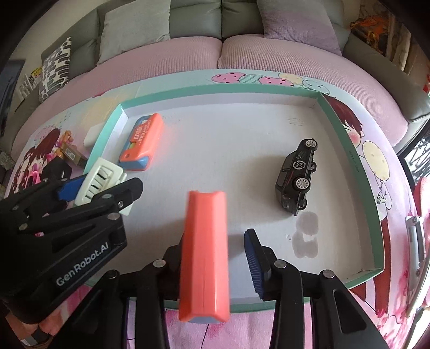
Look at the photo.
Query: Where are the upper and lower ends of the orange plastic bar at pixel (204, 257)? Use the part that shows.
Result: (206, 191) and (204, 322)
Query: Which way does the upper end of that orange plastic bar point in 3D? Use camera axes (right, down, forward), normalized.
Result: [0.00, -0.75, 0.67]
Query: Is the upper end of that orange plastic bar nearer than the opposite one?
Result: No
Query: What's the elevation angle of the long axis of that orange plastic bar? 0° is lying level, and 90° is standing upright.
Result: 11°
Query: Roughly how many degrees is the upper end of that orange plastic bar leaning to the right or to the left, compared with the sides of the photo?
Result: Right by 1°
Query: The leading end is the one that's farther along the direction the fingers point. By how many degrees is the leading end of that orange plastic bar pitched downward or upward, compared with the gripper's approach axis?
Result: Up by 39°
